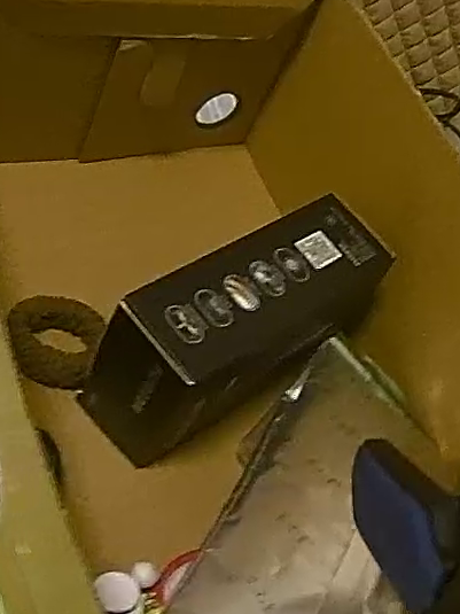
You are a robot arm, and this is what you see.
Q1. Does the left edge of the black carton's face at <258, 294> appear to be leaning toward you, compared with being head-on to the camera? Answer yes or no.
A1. yes

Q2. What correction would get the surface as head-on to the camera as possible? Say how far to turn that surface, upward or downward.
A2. turn it 35° downward

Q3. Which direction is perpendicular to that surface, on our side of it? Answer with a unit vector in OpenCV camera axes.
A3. (0.34, -0.53, -0.78)

